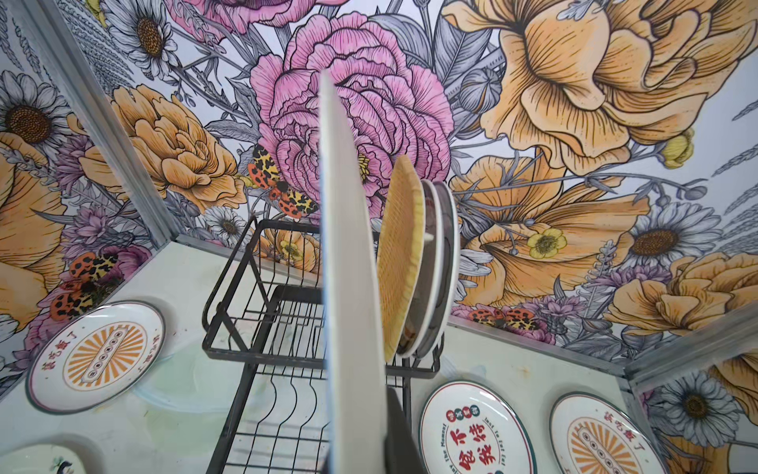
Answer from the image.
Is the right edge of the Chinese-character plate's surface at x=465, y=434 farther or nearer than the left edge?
farther

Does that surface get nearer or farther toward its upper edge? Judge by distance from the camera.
farther

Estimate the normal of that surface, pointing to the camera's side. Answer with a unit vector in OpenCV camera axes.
[0.12, -0.69, -0.71]

